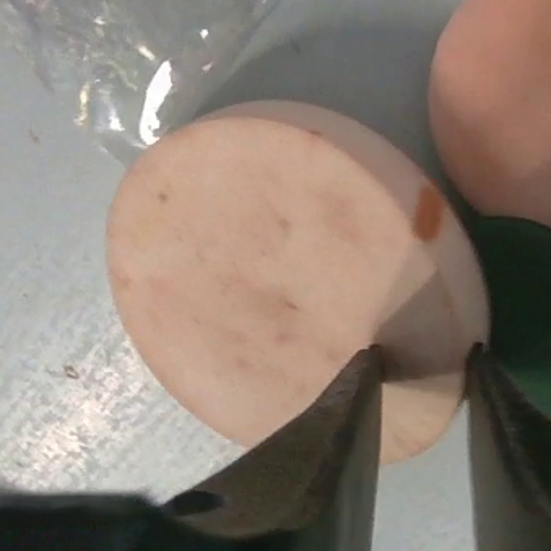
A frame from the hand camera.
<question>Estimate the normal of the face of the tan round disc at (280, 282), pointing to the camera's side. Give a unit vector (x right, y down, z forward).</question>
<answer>x=-0.50, y=0.44, z=-0.75</answer>
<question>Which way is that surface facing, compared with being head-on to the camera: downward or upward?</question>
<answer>Down.</answer>
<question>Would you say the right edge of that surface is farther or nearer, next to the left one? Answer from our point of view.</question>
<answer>Nearer.</answer>
